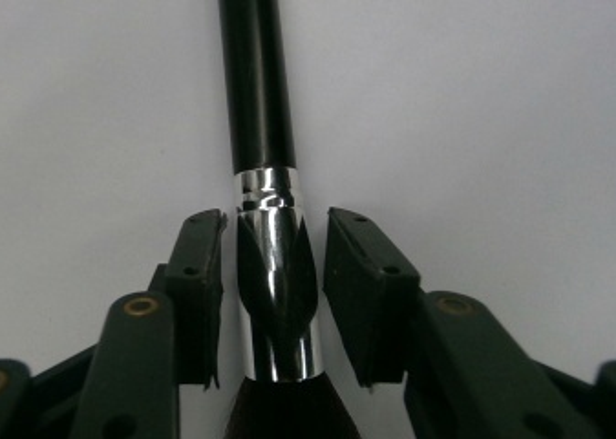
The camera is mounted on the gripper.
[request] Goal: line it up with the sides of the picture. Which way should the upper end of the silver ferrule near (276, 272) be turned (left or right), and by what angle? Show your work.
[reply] Ends: upper (267, 169); lower (285, 382)
Result: turn it 5° right
